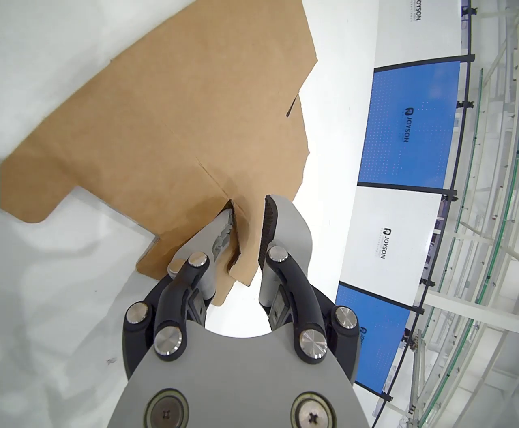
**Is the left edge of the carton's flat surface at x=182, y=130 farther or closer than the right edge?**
Closer.

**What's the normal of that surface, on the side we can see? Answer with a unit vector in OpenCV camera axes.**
[0.78, 0.20, -0.59]

